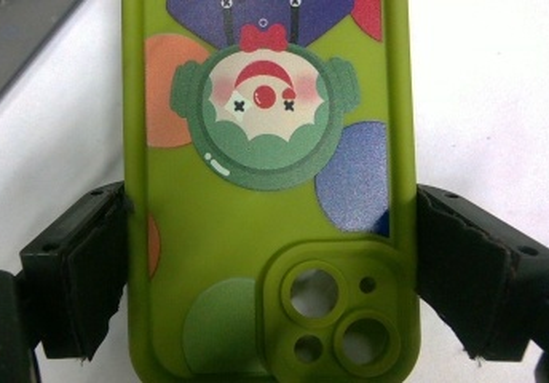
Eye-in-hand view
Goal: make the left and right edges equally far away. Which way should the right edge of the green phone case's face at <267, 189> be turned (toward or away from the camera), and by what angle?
Turn it toward the camera by 4 degrees.

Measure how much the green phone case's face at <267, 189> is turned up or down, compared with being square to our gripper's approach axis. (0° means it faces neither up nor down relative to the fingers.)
Up by 19 degrees.

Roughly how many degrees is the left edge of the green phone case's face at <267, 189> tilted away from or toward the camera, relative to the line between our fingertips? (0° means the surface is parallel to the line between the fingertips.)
Away from the camera by 1 degree.

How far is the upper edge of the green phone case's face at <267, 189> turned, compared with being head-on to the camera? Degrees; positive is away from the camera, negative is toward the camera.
2

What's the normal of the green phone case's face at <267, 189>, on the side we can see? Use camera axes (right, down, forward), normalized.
[0.09, -0.02, -1.00]

